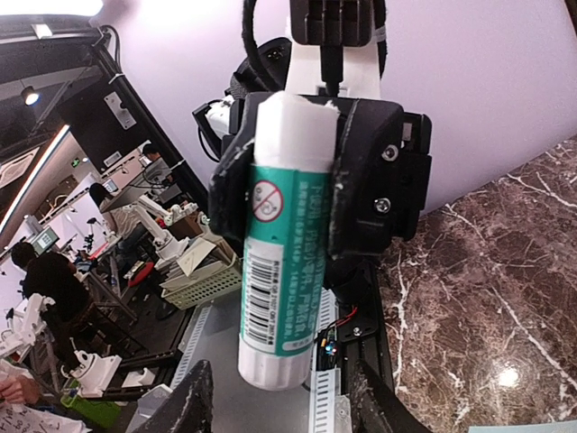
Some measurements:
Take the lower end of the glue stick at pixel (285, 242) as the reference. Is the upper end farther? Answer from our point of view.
No

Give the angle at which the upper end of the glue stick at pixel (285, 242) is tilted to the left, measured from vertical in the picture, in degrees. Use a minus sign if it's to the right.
-4

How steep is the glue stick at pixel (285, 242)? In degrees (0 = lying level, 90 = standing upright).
52°

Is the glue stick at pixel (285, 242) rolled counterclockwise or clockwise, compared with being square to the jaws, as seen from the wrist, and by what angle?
4° clockwise

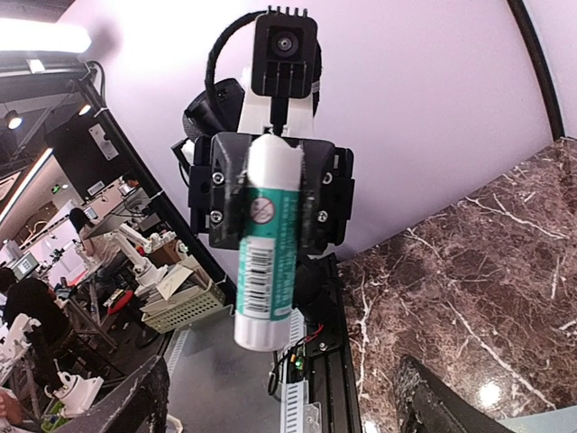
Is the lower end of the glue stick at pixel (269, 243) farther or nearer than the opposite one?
Farther

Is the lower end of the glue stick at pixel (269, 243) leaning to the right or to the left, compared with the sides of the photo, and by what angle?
4° to the left

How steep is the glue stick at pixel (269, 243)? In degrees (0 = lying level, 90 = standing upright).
51°

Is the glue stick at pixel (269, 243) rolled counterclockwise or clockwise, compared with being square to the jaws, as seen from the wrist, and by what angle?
5° clockwise

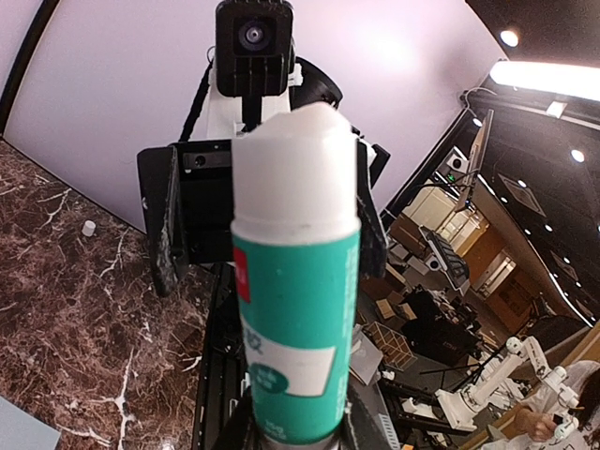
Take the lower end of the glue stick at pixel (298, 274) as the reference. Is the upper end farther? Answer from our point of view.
No

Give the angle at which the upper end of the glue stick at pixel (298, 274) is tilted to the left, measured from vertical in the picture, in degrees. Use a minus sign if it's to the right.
1

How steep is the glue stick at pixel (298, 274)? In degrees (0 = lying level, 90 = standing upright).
52°

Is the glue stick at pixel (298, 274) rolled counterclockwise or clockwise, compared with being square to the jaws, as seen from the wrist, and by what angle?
0°

